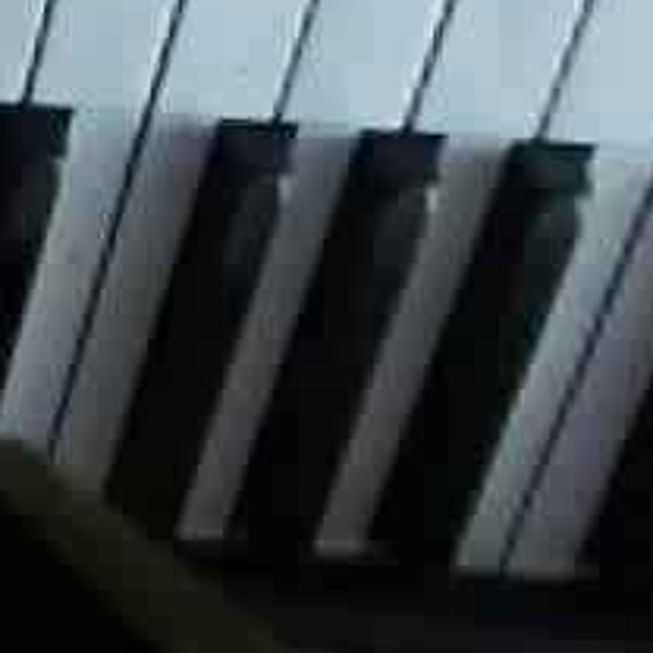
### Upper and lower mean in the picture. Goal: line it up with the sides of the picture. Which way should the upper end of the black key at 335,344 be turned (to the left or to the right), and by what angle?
turn it 20° left

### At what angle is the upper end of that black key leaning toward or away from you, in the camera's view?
26° toward

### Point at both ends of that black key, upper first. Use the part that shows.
413,132 and 260,550

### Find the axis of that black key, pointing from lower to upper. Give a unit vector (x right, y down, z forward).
x=0.26, y=-0.86, z=-0.43

